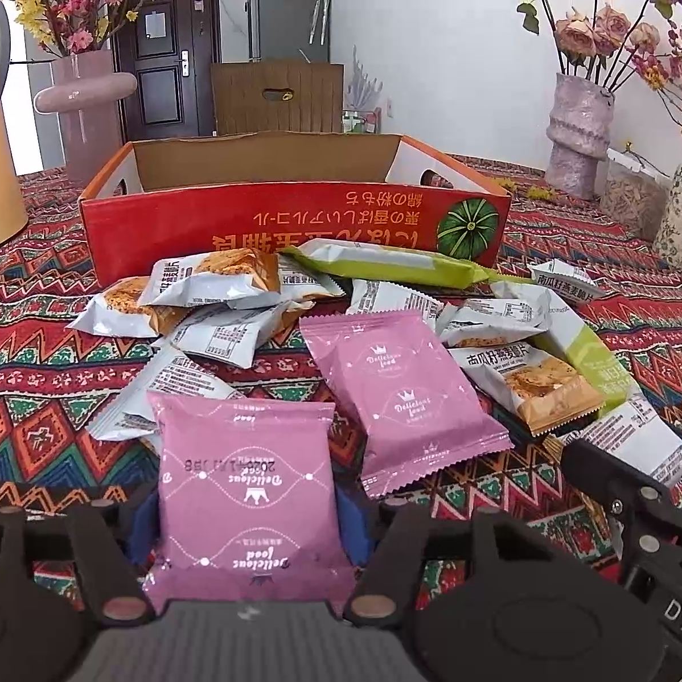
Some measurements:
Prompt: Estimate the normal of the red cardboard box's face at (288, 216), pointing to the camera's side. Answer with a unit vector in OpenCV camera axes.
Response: x=0.25, y=0.64, z=-0.73

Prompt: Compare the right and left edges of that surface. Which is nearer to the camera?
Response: Left.

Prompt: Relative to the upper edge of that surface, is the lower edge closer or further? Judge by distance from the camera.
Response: Further.

